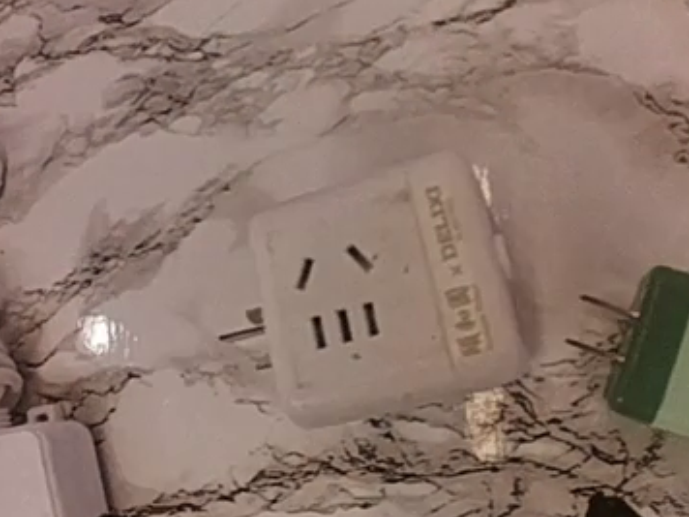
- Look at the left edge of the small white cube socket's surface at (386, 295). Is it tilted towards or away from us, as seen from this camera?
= Away from us
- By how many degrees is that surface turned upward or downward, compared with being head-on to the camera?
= Upward by 7°
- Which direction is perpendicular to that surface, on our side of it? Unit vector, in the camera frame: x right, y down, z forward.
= x=-0.30, y=-0.17, z=-0.94
